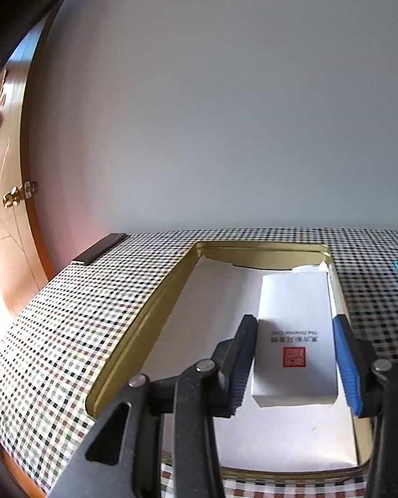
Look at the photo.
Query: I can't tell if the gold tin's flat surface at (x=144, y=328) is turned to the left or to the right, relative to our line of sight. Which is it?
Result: to the right
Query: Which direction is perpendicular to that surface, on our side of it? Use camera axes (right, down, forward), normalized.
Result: x=0.92, y=0.00, z=-0.40
